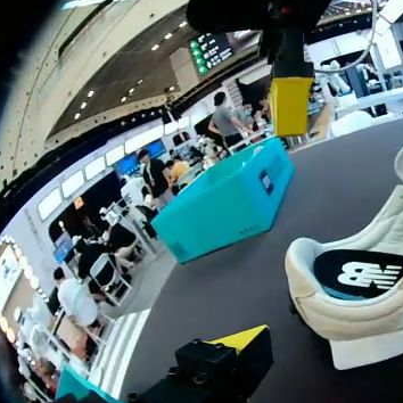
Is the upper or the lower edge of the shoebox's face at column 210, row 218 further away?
lower

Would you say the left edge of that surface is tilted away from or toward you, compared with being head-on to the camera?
away

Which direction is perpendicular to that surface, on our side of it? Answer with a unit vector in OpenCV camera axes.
(-0.43, 0.48, -0.77)

